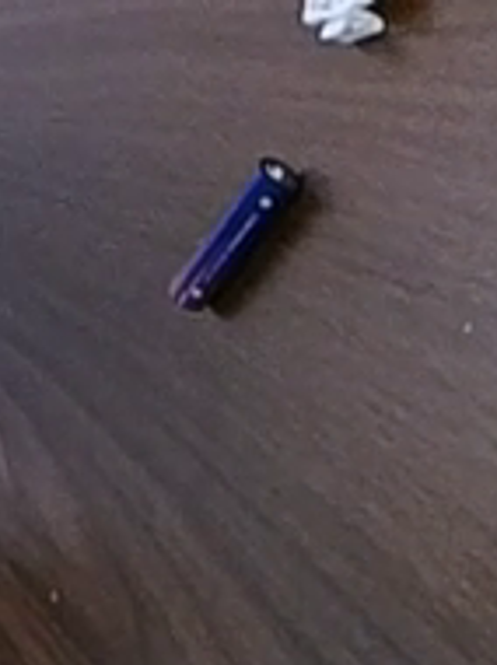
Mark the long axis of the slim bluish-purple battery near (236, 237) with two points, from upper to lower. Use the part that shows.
(291, 167) and (180, 307)
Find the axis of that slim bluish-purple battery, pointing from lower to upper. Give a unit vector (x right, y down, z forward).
(0.54, -0.63, -0.56)
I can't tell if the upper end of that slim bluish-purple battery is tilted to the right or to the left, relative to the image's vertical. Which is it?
To the right.
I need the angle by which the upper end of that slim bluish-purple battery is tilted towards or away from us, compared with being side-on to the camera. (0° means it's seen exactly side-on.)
31° towards us.
